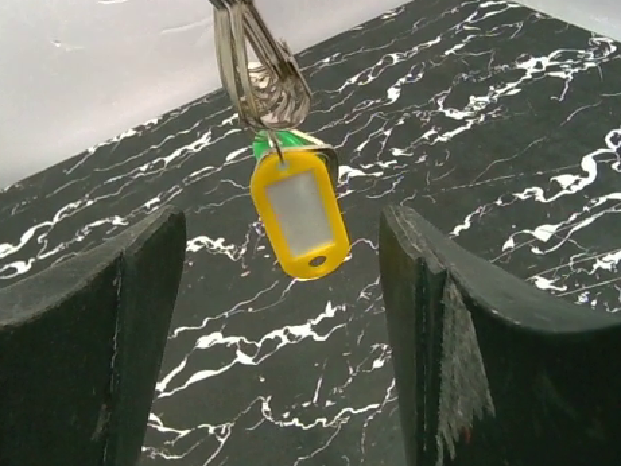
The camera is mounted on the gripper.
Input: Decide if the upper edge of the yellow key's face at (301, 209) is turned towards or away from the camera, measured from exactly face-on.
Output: towards
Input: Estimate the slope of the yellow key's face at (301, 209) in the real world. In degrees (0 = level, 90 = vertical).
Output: 81°
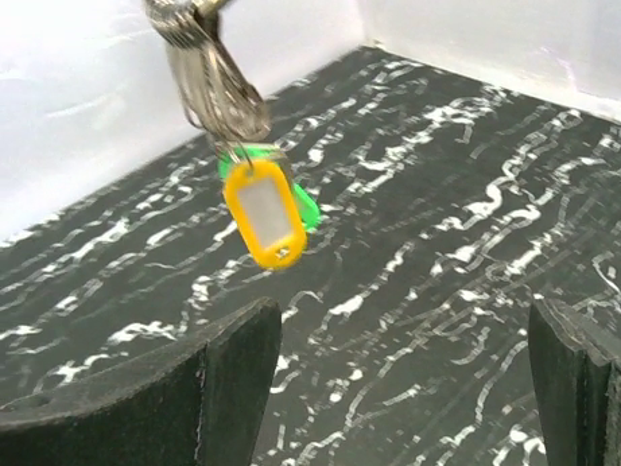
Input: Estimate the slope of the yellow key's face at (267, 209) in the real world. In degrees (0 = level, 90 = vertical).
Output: 89°
